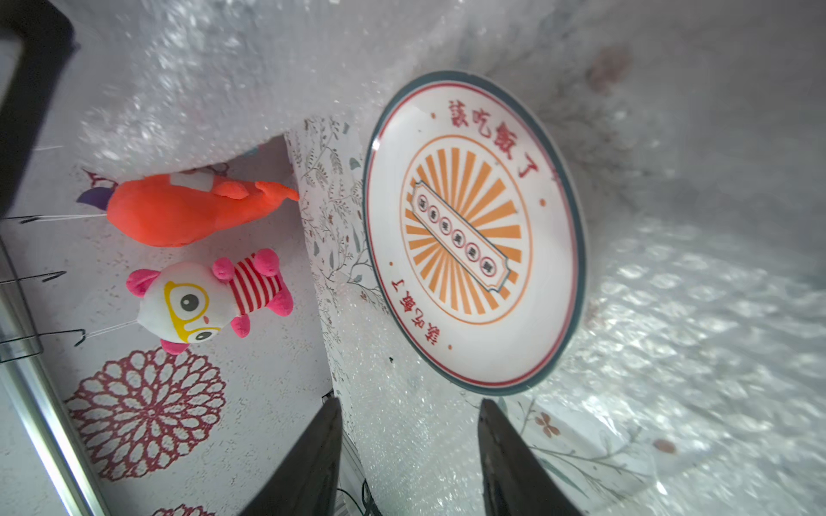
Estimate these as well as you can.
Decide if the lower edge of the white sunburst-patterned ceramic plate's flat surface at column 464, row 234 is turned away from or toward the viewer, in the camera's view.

away

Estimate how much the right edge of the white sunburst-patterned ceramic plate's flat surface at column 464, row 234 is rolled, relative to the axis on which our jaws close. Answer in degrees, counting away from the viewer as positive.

-51

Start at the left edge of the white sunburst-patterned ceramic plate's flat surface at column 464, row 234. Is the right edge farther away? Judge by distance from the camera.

no

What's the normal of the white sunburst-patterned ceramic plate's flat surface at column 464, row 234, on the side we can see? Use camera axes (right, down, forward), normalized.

x=-0.78, y=0.27, z=-0.57

